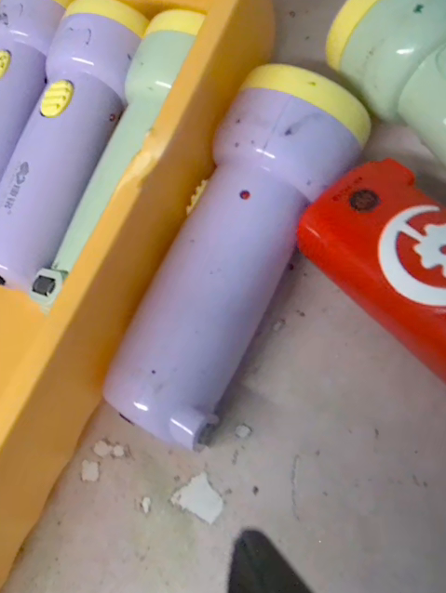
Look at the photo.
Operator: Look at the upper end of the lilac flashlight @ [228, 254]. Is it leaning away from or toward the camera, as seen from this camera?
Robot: away from the camera
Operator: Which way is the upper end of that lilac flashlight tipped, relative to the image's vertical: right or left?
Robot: right
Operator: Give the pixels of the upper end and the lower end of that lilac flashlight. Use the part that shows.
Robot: [314, 72] and [144, 430]
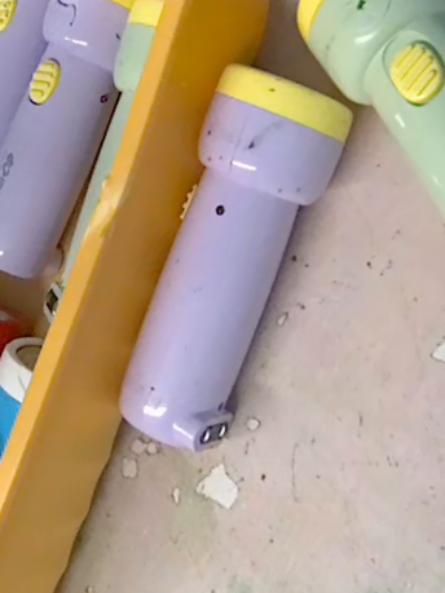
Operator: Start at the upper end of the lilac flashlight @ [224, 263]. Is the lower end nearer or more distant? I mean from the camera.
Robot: more distant
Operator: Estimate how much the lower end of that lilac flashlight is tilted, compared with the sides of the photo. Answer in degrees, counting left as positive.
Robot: 21
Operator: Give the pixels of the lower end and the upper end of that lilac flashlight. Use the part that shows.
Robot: [156, 440] and [294, 83]
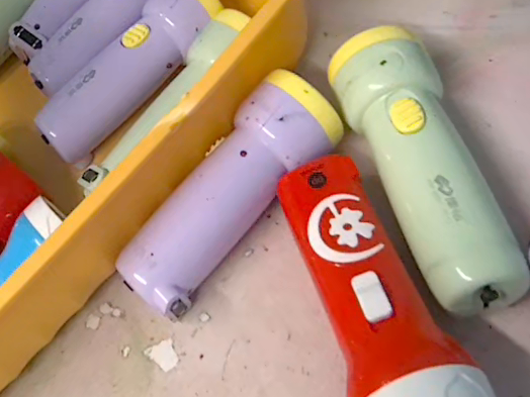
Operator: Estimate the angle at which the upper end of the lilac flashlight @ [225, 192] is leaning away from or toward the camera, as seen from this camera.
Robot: 7° away from the camera
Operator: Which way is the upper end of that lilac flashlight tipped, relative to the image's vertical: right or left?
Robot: right
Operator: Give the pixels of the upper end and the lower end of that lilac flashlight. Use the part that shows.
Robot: [310, 85] and [141, 299]
